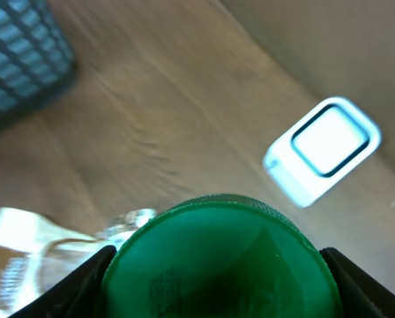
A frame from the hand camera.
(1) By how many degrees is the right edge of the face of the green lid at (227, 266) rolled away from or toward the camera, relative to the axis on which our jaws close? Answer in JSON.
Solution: {"direction": "toward", "degrees": 2}
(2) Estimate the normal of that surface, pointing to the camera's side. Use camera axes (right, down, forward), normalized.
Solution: [-0.14, -0.05, -0.99]
